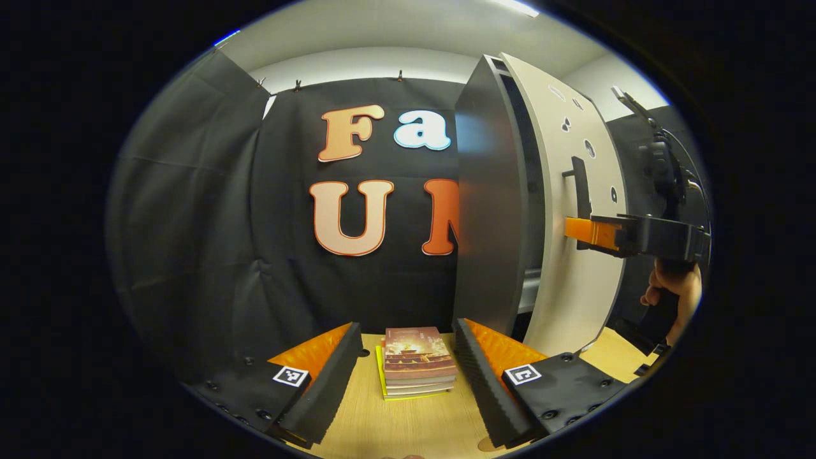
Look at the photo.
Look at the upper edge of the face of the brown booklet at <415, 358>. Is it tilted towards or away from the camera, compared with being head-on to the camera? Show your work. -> Normal (right, down, forward): [0.01, -1.00, -0.02]
Result: Away
